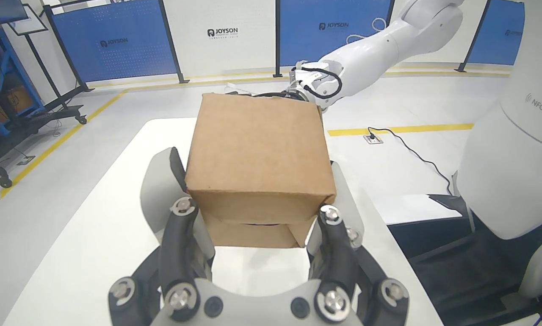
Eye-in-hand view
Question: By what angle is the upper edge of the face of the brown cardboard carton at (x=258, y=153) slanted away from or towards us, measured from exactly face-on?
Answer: away by 38°

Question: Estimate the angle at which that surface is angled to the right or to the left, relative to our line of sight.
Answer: right by 3°

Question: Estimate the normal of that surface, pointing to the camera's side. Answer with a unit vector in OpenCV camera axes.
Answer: x=0.09, y=-0.58, z=-0.81

